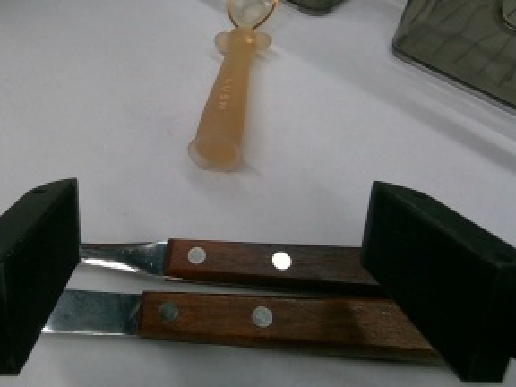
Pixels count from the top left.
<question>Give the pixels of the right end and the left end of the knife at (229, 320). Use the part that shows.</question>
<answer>(433, 332) and (46, 309)</answer>
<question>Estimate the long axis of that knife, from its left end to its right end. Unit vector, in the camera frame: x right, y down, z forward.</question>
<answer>x=1.00, y=0.01, z=0.05</answer>
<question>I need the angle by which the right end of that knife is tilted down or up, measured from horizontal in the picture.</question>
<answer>down by 3 deg</answer>
